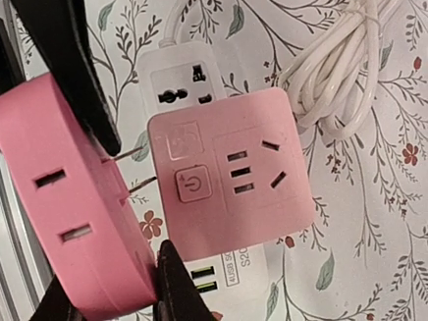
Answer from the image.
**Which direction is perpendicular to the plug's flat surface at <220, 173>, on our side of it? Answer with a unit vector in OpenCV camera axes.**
[0.15, -0.04, -0.99]

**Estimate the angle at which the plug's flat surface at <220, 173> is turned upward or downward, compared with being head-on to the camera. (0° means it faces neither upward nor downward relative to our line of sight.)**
0 deg

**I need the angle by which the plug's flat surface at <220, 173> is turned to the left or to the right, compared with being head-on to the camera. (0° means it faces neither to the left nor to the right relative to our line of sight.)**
to the right by 10 deg

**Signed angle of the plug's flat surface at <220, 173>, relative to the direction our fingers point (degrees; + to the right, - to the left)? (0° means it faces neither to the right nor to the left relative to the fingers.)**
-10

